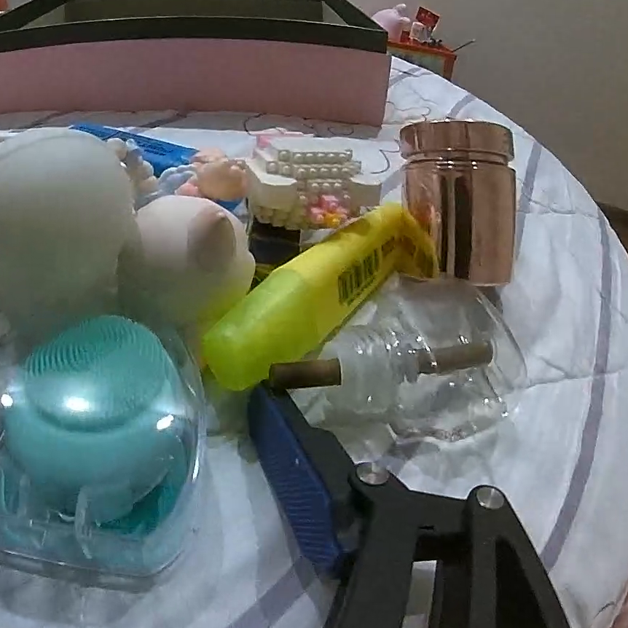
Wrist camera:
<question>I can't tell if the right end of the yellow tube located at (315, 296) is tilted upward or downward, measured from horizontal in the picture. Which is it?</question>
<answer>upward</answer>
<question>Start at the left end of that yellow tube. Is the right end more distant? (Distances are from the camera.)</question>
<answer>yes</answer>
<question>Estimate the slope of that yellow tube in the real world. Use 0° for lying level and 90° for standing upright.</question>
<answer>1 deg</answer>
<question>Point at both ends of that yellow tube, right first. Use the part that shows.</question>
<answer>(413, 216) and (211, 370)</answer>
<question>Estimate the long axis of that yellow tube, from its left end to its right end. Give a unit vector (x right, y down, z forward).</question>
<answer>x=0.63, y=-0.47, z=0.62</answer>
